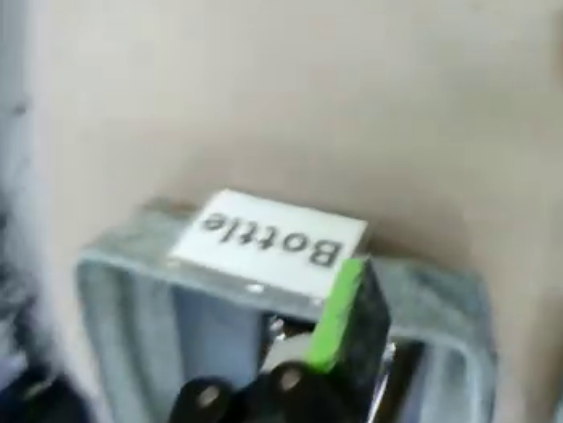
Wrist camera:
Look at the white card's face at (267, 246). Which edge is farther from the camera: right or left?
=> Left
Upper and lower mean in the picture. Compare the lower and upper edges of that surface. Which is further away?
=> Upper
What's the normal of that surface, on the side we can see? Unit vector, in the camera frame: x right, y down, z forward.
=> [-0.08, -0.78, -0.62]
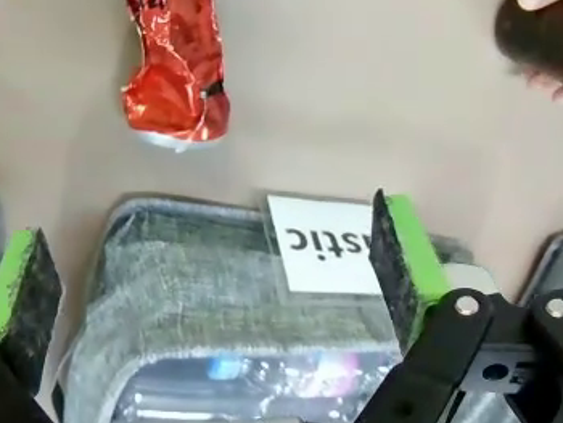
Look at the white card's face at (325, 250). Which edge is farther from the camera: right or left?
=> Right
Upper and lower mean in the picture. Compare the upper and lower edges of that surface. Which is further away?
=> Upper
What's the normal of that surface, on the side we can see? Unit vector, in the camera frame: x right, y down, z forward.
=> [0.37, -0.68, -0.63]
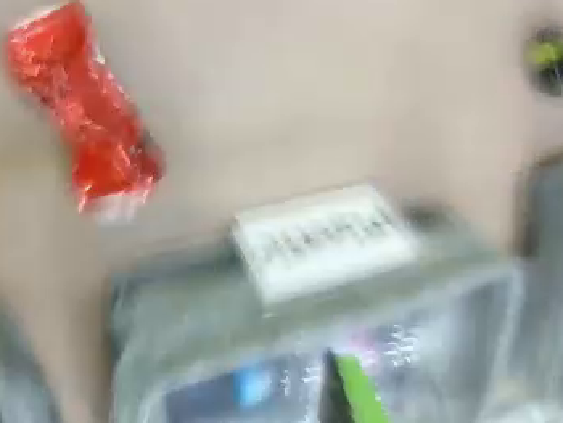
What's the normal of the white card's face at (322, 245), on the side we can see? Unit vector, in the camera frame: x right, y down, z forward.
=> [0.04, -0.79, -0.61]
